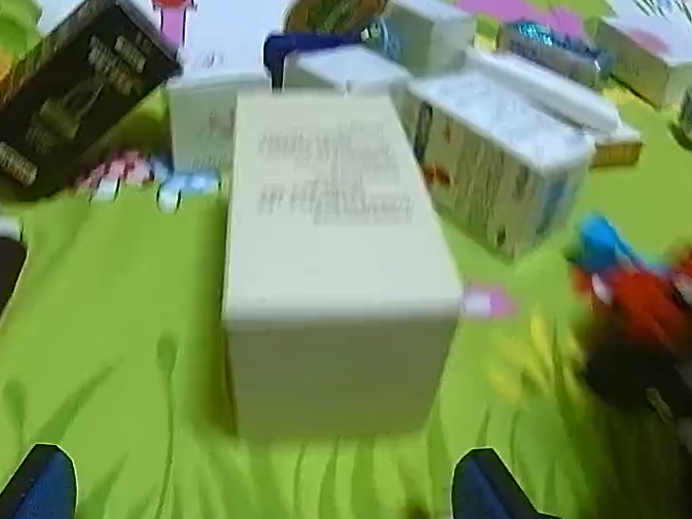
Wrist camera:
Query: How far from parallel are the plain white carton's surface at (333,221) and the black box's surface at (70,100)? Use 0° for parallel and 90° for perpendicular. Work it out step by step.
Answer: Normal (right, down, forward): (0.08, -0.74, -0.67)
Other normal: (0.40, 0.60, -0.70)
Result: 87 deg.
